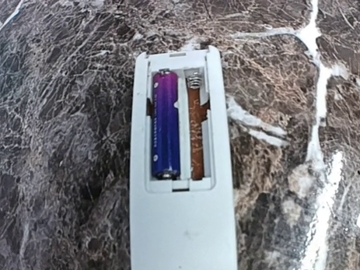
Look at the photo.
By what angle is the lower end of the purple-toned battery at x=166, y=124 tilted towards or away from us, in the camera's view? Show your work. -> Ends: lower x=166, y=179; upper x=166, y=70
Axis, upper to lower (right, down, forward): [0.03, 0.91, -0.40]
Result: towards by 27°
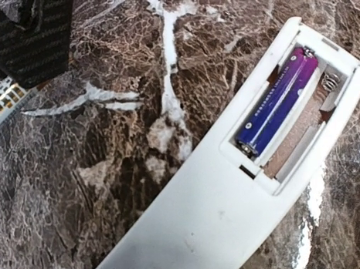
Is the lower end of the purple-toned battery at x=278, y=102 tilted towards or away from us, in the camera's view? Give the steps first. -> Ends: lower x=245, y=153; upper x=309, y=49
Axis, upper to lower (right, down, forward): [-0.59, 0.80, -0.09]
Result: towards
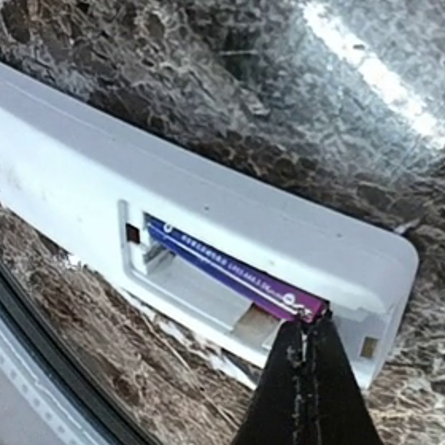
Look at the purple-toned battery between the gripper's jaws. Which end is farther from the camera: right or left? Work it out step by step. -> Ends: left x=144, y=221; right x=321, y=319
Axis, right to left (right, down, forward): [-0.80, -0.43, 0.42]
Result: left
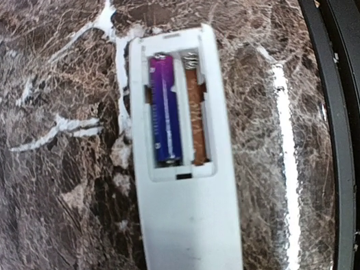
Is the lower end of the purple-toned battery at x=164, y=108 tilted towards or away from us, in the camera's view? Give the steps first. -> Ends: lower x=169, y=163; upper x=160, y=54
Axis, upper to lower (right, down, forward): [0.11, 0.97, -0.22]
Result: towards
